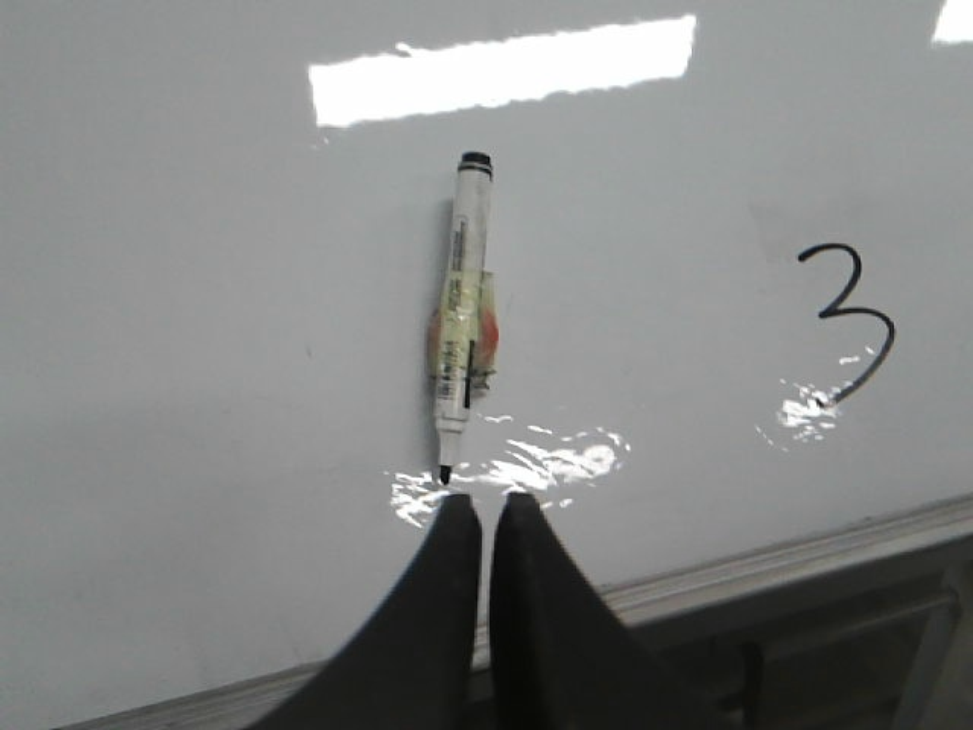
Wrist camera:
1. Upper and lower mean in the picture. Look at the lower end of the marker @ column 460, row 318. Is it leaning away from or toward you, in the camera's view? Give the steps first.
Ends: lower column 443, row 482; upper column 478, row 152
Axis, upper to lower (right, down, forward): x=-0.10, y=0.99, z=-0.08
Result: toward me
